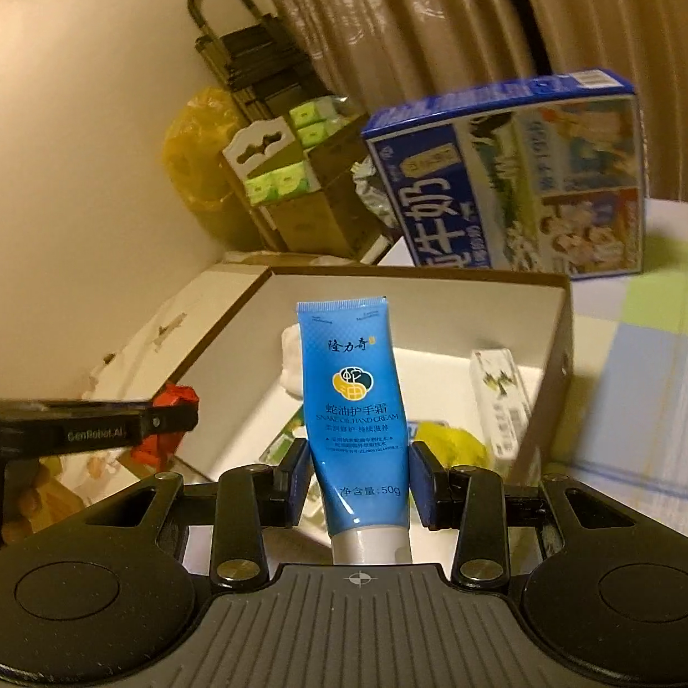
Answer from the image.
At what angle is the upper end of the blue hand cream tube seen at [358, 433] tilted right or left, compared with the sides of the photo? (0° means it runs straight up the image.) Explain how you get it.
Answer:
Ends: upper [341, 297]; lower [376, 567]
Result: Left by 7 deg.
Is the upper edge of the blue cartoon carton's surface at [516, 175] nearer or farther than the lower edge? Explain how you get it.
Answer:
Normal (right, down, forward): (-0.25, 0.73, -0.64)
Result: Nearer.
